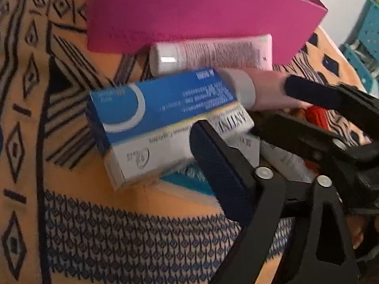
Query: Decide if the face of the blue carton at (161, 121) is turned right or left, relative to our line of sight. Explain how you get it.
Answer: Normal (right, down, forward): (0.43, -0.44, -0.79)
Result: Right
